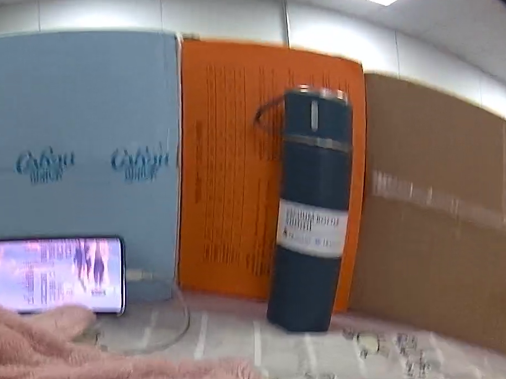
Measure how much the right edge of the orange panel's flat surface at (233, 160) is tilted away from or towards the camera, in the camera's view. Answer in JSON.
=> {"direction": "towards", "degrees": 2}
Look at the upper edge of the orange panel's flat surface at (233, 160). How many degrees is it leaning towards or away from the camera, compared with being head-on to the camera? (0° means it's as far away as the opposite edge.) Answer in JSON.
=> {"direction": "none", "degrees": 0}
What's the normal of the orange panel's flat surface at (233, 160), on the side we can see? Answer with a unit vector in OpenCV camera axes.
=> [0.01, 0.06, -1.00]
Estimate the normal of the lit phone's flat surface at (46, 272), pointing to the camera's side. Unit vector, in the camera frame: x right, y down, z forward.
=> [0.36, -0.30, -0.88]
